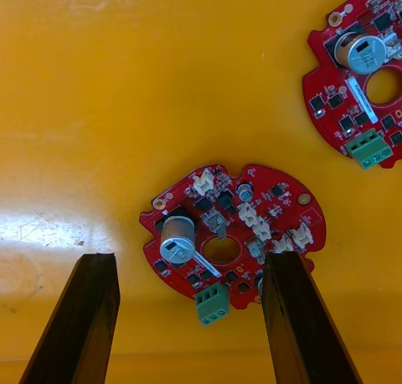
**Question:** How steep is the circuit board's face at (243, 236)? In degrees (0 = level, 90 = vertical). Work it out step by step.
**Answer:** Normal (right, down, forward): (0.03, 0.59, -0.81)
Up: (0.14, 0.50, -0.85)
Result: 9 deg

